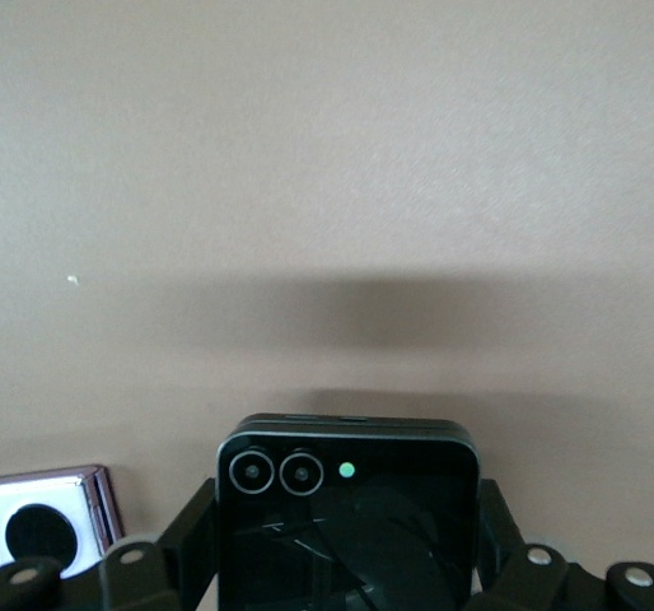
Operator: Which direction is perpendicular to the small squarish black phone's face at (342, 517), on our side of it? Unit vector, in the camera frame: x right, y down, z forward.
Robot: (-0.11, 0.08, -0.99)
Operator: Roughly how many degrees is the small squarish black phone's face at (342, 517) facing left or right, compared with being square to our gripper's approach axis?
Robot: 0 degrees.
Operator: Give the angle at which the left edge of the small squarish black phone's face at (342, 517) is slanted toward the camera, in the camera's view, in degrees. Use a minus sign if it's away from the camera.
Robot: -5
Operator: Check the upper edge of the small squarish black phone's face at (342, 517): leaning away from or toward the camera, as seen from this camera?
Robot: Toward.
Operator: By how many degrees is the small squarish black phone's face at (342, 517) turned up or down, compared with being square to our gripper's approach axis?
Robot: 0 degrees.
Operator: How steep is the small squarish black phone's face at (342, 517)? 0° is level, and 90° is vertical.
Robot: 6 degrees.
